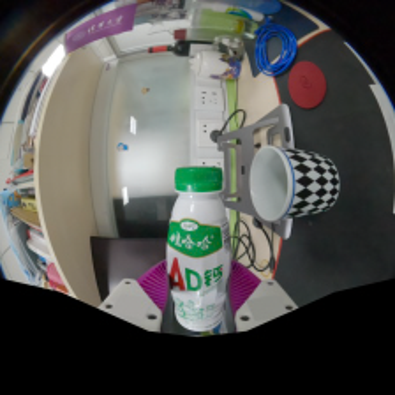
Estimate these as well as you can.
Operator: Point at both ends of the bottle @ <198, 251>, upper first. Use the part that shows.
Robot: <197, 168> and <199, 330>
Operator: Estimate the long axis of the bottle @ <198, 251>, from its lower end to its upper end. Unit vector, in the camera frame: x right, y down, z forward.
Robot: [-0.01, -1.00, -0.01]
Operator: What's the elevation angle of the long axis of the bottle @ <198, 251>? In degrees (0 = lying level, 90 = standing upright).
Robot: 3°
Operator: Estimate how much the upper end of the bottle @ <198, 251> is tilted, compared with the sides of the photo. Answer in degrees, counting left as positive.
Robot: 1
